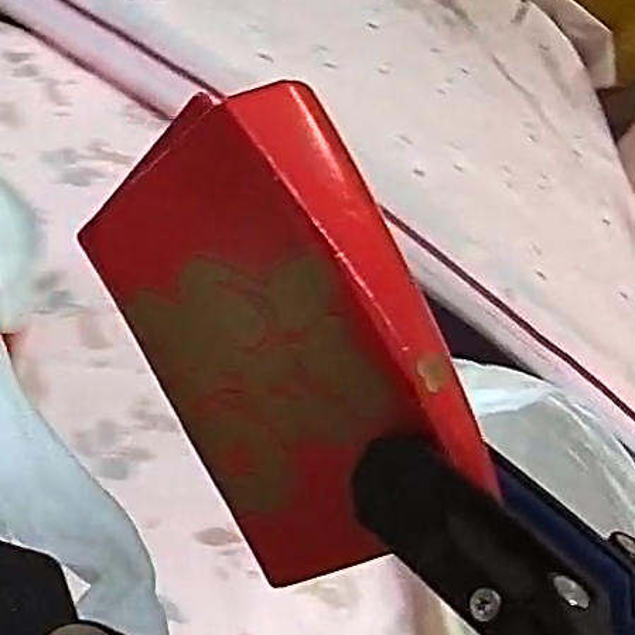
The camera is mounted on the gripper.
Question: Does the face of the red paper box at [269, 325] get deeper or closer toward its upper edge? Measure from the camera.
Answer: closer

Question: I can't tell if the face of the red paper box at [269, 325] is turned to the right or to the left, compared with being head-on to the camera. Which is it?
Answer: left

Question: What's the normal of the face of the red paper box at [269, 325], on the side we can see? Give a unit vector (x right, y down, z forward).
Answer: (-0.39, 0.30, -0.87)

